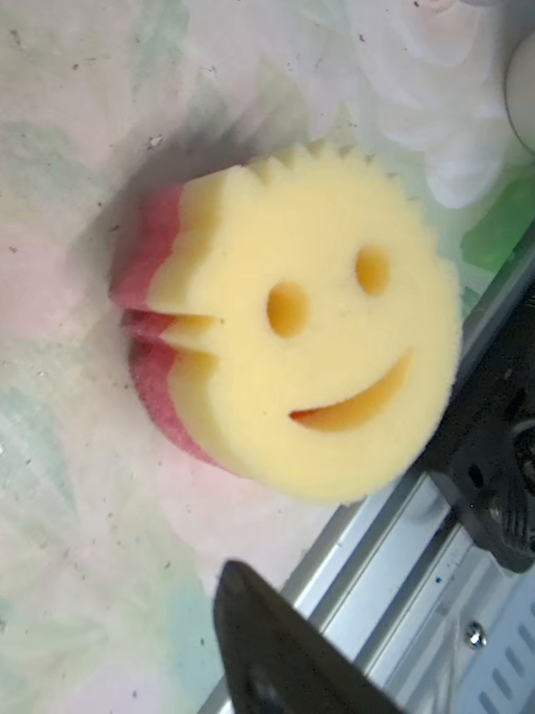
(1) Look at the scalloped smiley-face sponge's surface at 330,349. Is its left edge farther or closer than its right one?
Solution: closer
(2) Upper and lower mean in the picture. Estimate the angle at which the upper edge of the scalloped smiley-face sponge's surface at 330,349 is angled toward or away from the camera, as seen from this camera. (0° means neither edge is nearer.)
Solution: toward by 7°
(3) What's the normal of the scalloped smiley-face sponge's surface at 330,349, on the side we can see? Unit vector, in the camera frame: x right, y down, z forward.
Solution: [0.70, 0.10, -0.71]
